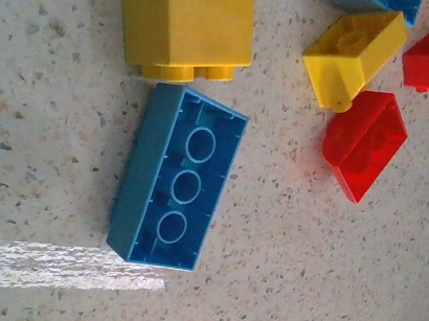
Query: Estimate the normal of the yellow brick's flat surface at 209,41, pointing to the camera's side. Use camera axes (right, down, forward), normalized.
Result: x=0.57, y=0.20, z=-0.80
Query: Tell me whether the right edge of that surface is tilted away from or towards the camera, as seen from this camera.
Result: Away
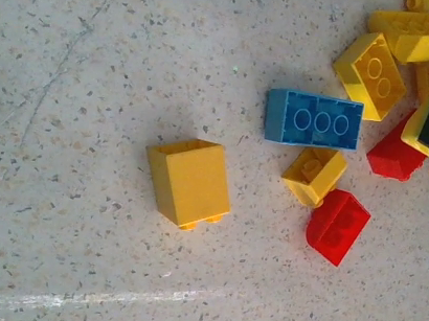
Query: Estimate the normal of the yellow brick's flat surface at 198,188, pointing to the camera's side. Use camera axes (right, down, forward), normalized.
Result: x=0.42, y=0.12, z=-0.90
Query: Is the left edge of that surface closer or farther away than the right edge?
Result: Closer
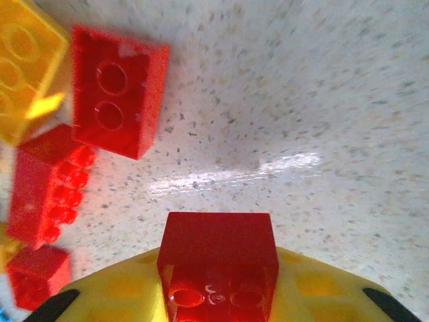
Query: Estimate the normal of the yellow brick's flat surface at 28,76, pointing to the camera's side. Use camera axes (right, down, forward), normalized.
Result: x=-0.23, y=0.40, z=-0.89
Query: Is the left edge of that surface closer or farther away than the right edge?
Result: Farther away
